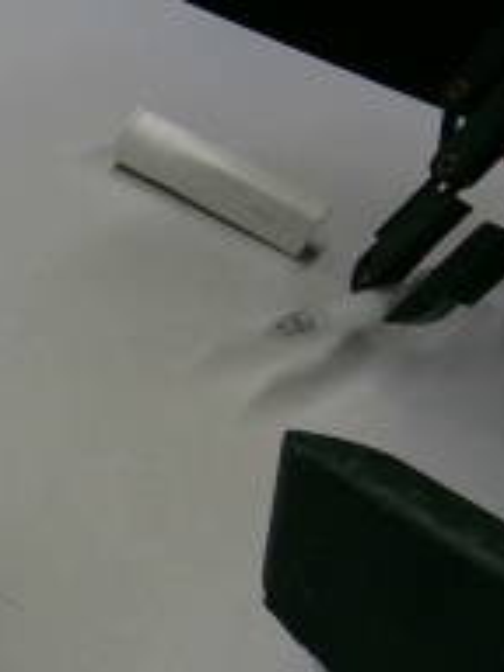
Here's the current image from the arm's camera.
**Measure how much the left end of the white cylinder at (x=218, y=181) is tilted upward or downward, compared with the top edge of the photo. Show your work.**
Ends: left (x=124, y=132); right (x=316, y=232)
Result: 28 degrees up.

